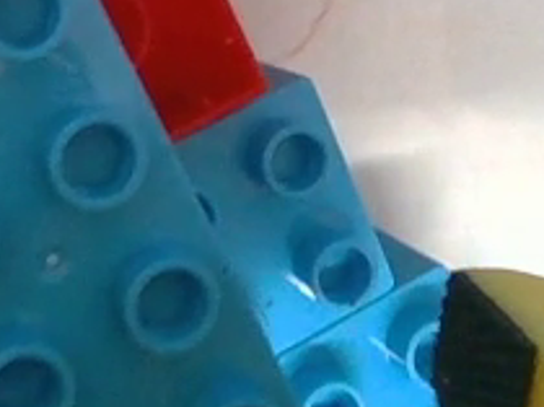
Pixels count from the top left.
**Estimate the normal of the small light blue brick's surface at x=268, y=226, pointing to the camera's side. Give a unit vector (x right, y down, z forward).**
(0.39, 0.23, -0.89)

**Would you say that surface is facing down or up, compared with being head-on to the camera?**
Down

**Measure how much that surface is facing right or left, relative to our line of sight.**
23 deg right

